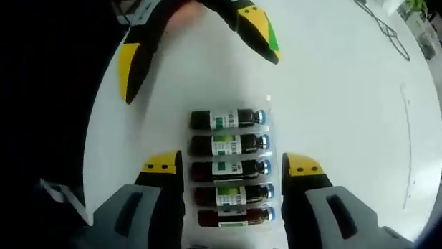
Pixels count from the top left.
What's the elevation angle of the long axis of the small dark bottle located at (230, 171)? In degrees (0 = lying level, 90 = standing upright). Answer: 2 deg
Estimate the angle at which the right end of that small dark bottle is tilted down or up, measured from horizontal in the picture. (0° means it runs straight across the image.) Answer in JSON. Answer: {"direction": "up", "degrees": 4}
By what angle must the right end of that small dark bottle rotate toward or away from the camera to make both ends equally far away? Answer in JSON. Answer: {"turn": "away", "degrees": 2}
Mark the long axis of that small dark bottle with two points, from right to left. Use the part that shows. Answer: (270, 166) and (190, 172)
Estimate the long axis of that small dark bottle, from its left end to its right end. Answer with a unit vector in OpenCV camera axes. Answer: [0.99, -0.08, -0.07]
